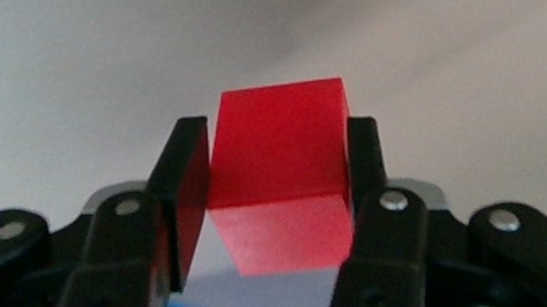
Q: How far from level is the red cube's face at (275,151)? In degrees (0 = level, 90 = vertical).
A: 76 degrees
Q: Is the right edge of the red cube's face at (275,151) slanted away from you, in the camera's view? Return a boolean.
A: false
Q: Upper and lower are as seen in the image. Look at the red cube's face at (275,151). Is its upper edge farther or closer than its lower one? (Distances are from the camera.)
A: farther
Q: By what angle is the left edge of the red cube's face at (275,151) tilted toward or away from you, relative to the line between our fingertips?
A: 6 degrees away from me
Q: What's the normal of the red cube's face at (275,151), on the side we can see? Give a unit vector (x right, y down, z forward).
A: (-0.14, -0.68, -0.72)
